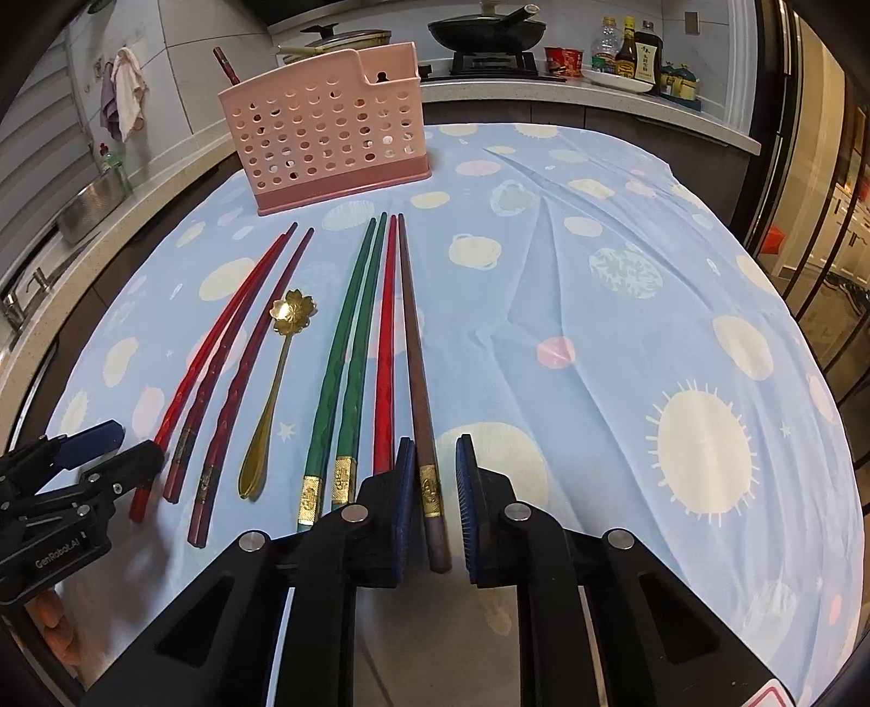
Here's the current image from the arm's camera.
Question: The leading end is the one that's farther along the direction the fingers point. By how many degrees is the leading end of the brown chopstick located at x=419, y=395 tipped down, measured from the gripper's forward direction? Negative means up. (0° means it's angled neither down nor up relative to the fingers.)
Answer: -38

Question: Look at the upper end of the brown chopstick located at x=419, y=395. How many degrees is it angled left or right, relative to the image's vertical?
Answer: 7° left

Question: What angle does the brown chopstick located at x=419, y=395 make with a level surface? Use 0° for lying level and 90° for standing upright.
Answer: 0°

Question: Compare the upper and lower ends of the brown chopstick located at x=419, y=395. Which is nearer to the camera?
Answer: lower

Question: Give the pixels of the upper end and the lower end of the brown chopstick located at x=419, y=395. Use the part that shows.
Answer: x=400, y=215 and x=441, y=573

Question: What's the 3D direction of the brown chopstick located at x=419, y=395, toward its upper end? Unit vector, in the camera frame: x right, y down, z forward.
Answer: x=-0.12, y=-0.76, z=0.63

